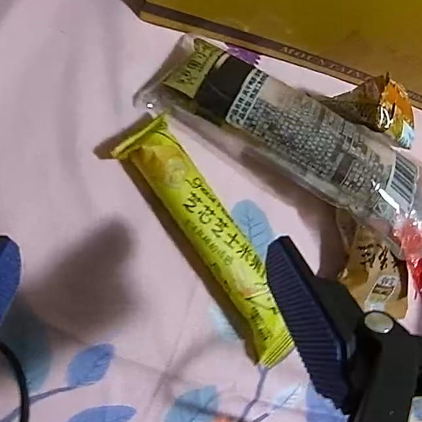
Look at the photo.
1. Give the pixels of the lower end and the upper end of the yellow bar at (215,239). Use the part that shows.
(289,357) and (139,121)
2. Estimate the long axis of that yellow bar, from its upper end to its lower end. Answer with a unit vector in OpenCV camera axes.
(0.54, 0.84, 0.07)
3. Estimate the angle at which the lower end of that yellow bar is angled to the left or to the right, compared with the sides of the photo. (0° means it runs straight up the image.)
32 degrees right.
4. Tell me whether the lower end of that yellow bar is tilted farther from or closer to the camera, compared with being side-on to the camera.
Farther.
